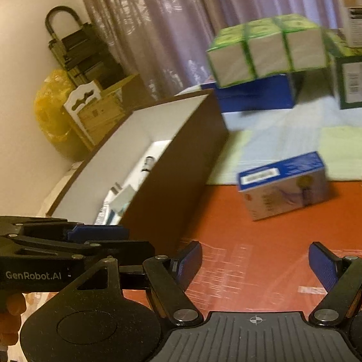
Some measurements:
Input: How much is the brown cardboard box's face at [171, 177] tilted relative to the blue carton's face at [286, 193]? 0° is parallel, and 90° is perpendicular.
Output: 68 degrees.
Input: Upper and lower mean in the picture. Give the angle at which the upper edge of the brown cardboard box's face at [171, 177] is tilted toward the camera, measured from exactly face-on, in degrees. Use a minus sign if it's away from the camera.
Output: 0
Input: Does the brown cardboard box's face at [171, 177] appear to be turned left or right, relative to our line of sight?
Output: Right.
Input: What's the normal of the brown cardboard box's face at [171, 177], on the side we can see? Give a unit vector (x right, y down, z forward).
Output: (0.80, 0.01, -0.60)
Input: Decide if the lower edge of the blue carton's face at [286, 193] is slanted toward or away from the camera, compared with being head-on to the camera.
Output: Away.
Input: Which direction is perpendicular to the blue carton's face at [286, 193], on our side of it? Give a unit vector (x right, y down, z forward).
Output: (-0.12, 0.62, -0.77)
